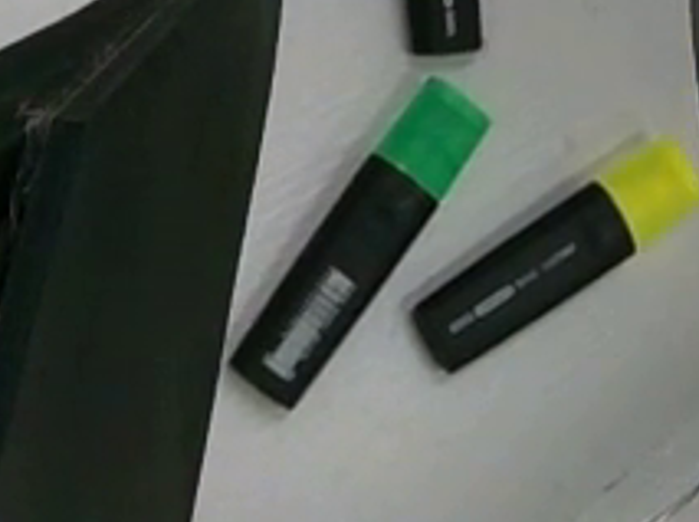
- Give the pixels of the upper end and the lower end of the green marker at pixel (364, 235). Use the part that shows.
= (464, 94) and (256, 388)
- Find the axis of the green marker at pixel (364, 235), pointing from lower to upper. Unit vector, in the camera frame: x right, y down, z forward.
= (0.58, -0.80, 0.13)
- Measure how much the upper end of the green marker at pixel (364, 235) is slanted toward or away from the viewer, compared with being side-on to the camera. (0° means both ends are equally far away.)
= away by 9 degrees
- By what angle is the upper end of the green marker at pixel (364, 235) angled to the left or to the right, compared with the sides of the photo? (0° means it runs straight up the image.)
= right by 35 degrees
